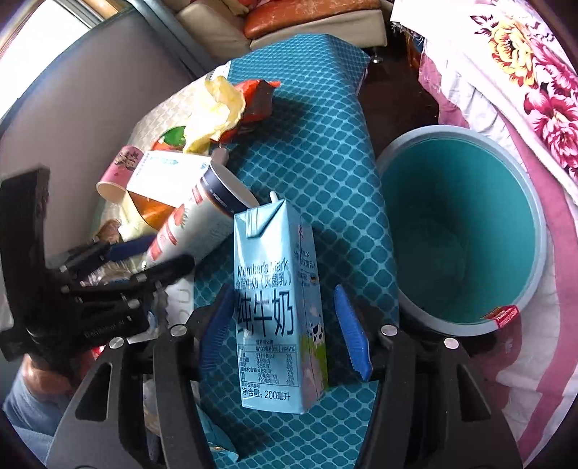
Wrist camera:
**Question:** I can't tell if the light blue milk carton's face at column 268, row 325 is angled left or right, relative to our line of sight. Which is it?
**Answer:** left

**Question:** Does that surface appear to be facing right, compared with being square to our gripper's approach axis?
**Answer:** no

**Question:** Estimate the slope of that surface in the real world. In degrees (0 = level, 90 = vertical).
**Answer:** 0°

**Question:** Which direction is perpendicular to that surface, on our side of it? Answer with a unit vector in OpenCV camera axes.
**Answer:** (-0.37, -0.30, -0.88)

